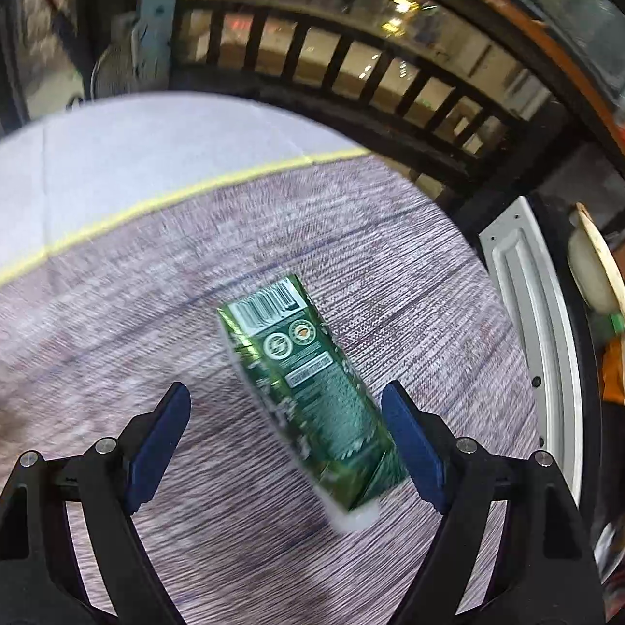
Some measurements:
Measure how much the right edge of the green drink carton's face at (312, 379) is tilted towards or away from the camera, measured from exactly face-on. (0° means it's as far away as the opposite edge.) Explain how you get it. Normal (right, down, forward): (0.37, -0.41, -0.83)
Result: 22 deg away from the camera
